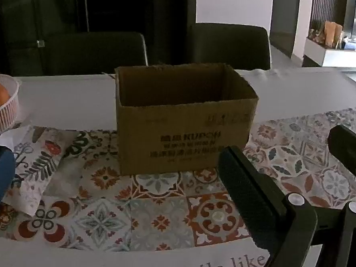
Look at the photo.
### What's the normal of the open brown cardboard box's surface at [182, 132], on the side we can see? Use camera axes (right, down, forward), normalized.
[0.19, 0.64, -0.75]

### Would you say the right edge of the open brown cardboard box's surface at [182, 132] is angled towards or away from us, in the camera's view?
away

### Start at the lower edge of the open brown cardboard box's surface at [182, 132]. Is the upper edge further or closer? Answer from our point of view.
closer

